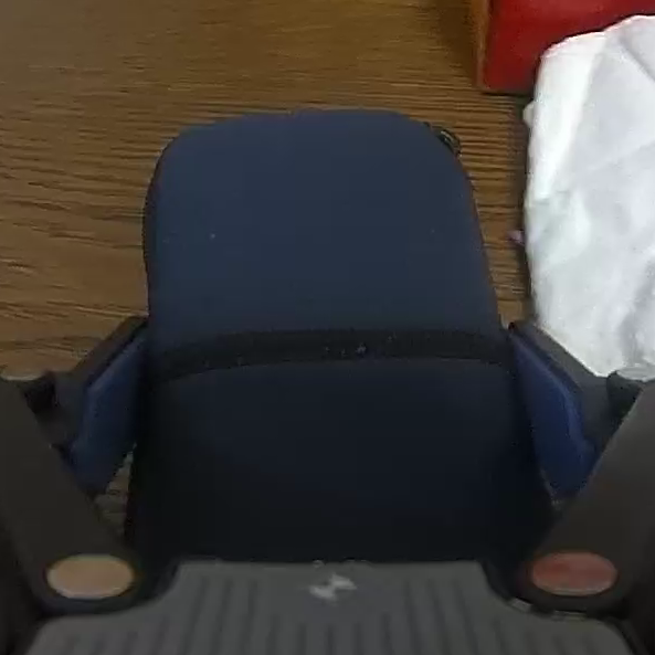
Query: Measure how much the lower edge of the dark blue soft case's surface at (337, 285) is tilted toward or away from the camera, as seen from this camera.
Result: 36° toward the camera
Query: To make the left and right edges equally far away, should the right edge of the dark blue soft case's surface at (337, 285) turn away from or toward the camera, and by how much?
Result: turn it 1° away from the camera
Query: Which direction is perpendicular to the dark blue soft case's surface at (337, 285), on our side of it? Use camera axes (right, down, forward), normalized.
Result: (-0.03, -0.55, -0.83)
